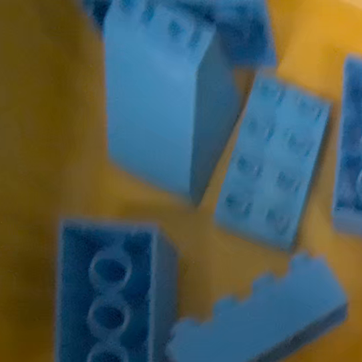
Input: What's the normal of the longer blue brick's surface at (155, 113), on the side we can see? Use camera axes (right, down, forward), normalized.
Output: x=-0.55, y=0.22, z=-0.81
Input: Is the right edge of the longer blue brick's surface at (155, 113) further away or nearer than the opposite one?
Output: Nearer
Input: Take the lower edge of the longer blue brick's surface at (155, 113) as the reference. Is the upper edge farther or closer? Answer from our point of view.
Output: Closer
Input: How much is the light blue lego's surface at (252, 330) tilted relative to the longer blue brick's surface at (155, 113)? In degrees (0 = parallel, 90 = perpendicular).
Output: 40 deg
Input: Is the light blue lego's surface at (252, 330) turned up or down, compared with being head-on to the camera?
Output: Up
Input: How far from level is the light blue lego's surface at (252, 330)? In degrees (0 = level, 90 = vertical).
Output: 0 deg
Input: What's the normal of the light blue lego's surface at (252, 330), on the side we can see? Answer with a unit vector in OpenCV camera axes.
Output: x=-0.28, y=-0.40, z=-0.87
